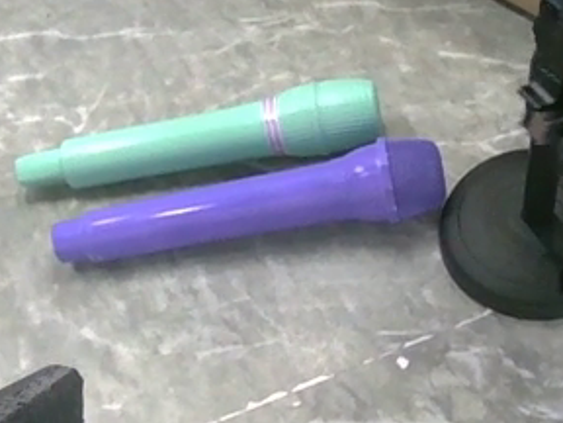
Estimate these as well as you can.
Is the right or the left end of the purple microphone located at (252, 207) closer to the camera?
The right end.
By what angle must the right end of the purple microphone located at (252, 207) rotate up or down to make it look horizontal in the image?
Turn it 10 degrees down.
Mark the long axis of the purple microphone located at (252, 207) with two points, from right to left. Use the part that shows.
(443, 172) and (52, 244)
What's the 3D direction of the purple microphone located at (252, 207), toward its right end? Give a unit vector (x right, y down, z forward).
x=0.96, y=-0.18, z=-0.21
